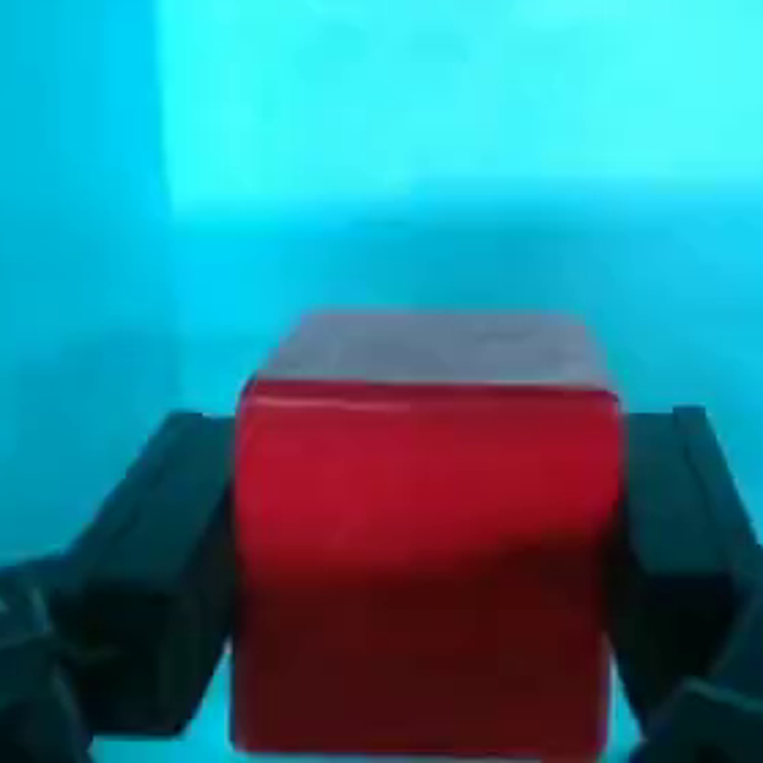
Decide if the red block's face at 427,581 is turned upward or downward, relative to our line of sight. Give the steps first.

Normal (right, down, forward): [-0.11, 0.36, -0.93]
Result: Downward.

